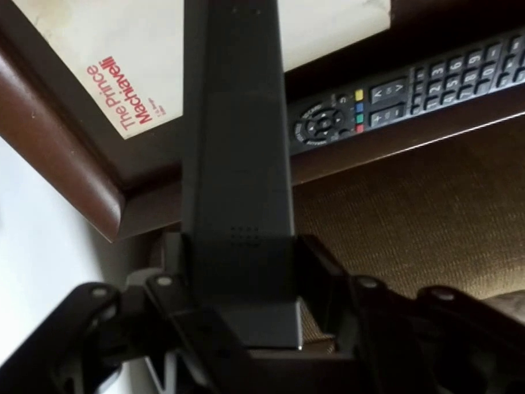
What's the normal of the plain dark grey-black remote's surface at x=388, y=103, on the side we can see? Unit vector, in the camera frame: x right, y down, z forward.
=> x=0.21, y=0.73, z=-0.66
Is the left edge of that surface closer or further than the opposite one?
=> Closer.
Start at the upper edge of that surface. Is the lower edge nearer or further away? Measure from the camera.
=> Further away.
